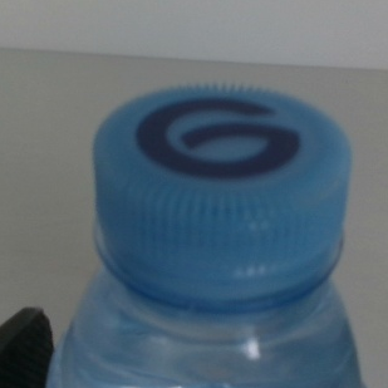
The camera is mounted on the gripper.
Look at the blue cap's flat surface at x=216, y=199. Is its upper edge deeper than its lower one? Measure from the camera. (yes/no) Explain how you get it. Normal (right, down, forward): x=0.06, y=-0.78, z=-0.62
Result: Yes
